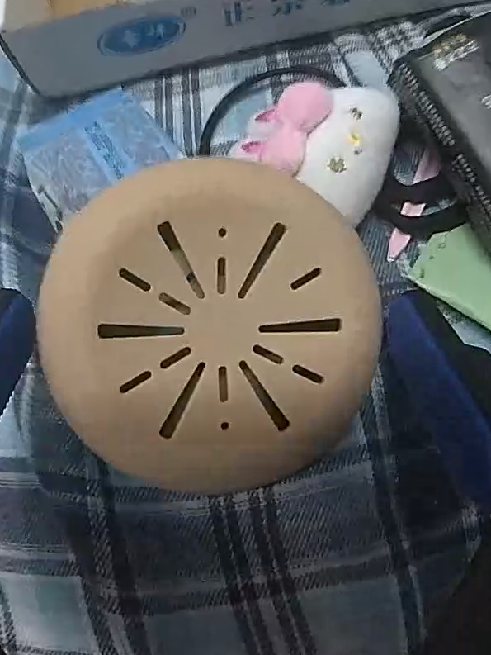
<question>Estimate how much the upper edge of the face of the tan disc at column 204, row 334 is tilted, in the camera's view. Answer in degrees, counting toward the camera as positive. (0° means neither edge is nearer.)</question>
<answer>3</answer>
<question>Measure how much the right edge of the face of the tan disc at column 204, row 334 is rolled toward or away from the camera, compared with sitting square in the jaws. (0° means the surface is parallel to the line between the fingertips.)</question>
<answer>away by 2 degrees</answer>
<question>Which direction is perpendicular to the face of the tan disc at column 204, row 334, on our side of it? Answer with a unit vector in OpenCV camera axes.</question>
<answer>(0.11, 0.03, -0.99)</answer>
